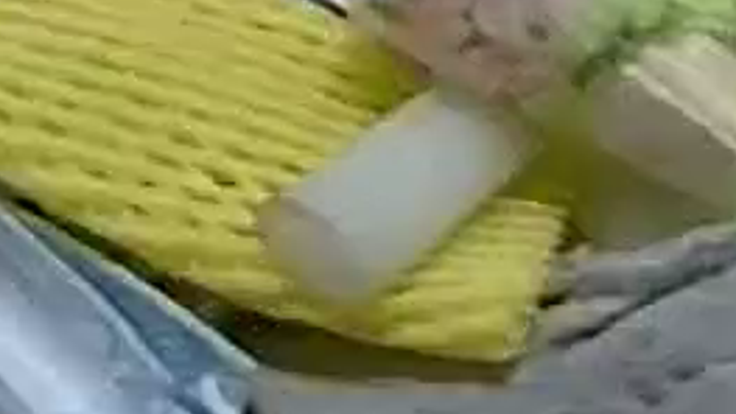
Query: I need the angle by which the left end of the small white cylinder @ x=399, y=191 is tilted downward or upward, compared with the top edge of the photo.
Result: 38 deg down
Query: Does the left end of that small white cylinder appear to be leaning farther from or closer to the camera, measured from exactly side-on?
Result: Closer
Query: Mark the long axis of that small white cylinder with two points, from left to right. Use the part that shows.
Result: x=288, y=277 and x=510, y=104
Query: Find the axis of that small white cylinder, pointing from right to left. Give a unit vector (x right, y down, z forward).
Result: (-0.57, 0.45, -0.69)
